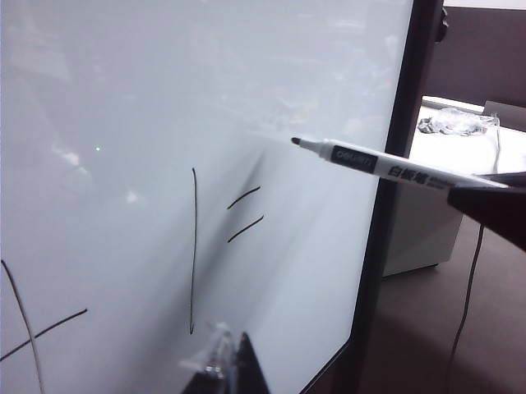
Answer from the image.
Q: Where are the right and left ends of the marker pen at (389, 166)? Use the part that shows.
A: (504, 194) and (291, 141)
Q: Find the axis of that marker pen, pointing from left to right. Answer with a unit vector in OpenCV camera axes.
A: [0.90, 0.28, -0.33]
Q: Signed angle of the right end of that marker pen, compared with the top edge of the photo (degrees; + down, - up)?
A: 14
